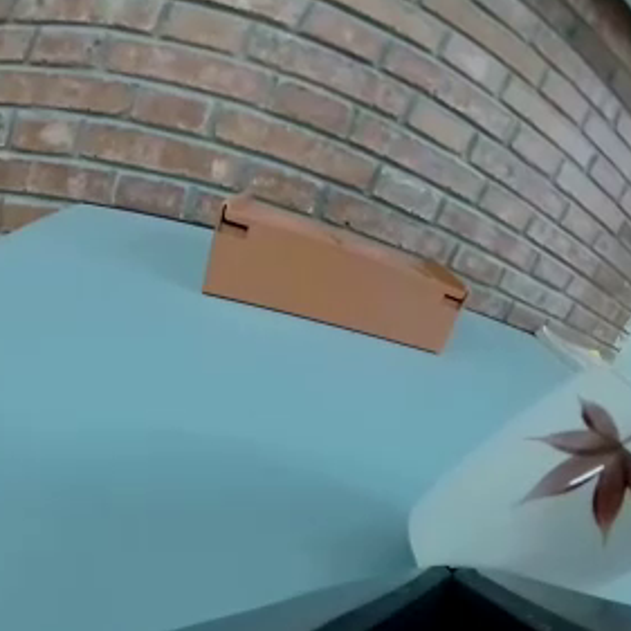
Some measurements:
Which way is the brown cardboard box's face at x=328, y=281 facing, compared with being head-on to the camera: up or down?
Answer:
Down.
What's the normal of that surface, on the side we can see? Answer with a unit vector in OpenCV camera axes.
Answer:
(0.05, 0.38, -0.92)
